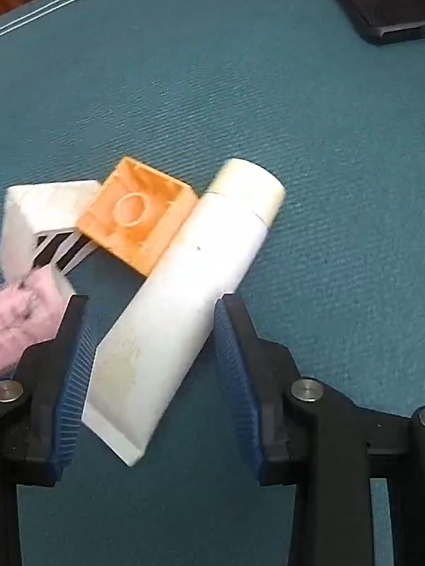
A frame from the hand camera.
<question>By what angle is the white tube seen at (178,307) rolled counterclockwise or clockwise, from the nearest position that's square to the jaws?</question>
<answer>33 deg clockwise</answer>
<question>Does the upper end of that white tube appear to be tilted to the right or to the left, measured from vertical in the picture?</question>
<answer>to the right</answer>
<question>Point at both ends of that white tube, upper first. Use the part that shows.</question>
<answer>(256,165) and (93,445)</answer>
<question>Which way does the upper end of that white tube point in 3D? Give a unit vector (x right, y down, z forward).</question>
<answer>x=0.48, y=-0.87, z=0.09</answer>
